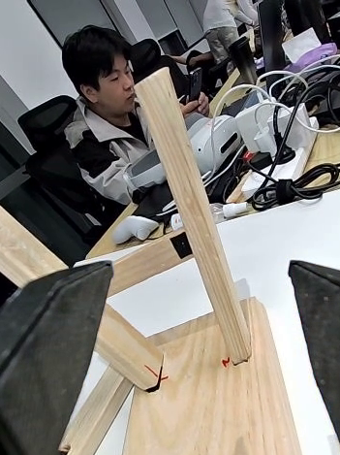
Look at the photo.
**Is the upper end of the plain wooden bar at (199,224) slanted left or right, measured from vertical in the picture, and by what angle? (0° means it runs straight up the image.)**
18° left

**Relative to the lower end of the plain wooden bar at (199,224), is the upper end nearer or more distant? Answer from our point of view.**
nearer

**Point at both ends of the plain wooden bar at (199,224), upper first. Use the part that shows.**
(150,73) and (243,361)

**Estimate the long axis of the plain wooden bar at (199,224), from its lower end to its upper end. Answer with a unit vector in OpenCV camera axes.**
(-0.33, -0.90, -0.28)

